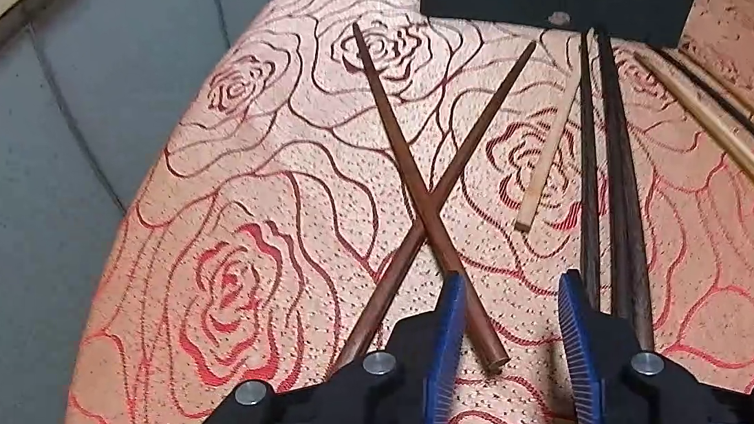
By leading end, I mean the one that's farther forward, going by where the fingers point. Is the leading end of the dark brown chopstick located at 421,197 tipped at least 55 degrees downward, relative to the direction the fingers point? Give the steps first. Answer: Ends: upper 352,24; lower 501,366
Axis, lower to upper (right, down, forward): [-0.24, -0.72, 0.65]
Fingers: [0.28, -0.33, 0.90]
Result: no
